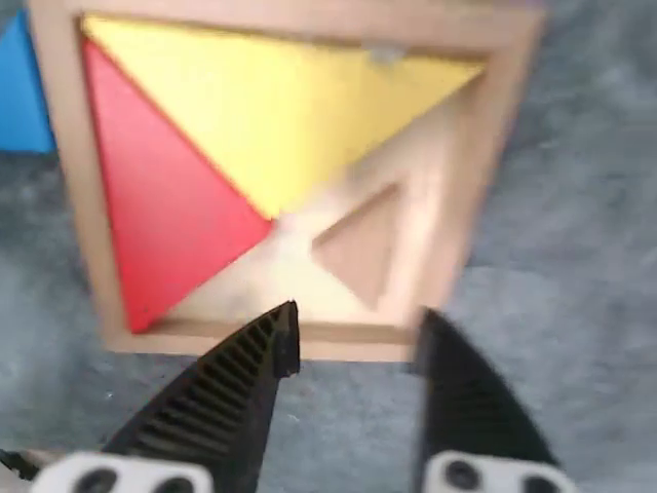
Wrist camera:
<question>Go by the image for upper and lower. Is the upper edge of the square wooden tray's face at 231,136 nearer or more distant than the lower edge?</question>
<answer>Nearer</answer>
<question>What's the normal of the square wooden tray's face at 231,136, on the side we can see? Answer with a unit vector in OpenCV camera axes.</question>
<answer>[0.01, 0.54, -0.84]</answer>
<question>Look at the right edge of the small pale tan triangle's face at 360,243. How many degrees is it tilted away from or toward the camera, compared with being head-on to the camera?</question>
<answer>0°</answer>
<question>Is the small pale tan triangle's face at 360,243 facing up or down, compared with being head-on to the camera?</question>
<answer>Down</answer>
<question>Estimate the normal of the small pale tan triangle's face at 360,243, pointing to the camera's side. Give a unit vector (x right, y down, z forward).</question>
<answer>[-0.07, 0.48, -0.87]</answer>
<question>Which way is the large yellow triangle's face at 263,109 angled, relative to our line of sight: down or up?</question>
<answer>Down</answer>
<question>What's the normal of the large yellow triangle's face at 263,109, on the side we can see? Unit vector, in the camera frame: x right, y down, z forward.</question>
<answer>[0.01, 0.53, -0.85]</answer>
